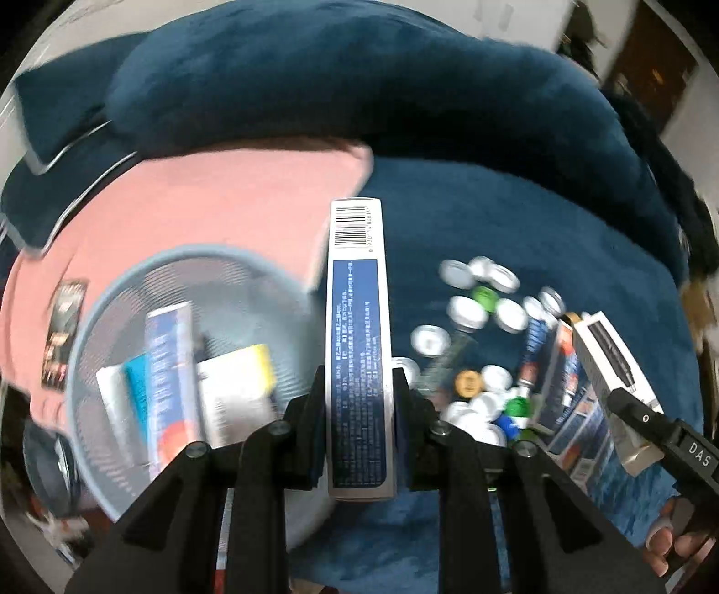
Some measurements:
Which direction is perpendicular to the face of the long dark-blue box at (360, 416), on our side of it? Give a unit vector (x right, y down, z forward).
x=-0.02, y=-0.51, z=-0.86

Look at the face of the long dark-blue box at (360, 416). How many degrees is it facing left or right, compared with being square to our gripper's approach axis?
left by 2°

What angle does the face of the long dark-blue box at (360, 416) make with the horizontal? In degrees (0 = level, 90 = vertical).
9°

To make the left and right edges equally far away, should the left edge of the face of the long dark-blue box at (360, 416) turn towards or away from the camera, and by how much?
turn it towards the camera by 1°

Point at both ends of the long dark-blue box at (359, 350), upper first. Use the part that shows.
(358, 197) and (361, 501)

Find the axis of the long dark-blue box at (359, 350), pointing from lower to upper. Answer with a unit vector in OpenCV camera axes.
x=-0.01, y=-0.88, z=0.47

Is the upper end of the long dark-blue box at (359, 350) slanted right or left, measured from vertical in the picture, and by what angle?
left by 1°

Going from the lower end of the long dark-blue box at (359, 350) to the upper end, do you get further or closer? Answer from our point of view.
further

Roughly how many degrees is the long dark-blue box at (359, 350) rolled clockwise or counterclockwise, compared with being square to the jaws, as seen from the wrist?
counterclockwise by 1°

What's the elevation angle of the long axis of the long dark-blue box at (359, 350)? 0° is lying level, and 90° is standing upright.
5°

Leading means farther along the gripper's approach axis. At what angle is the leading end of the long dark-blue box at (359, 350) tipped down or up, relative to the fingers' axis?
up by 48°

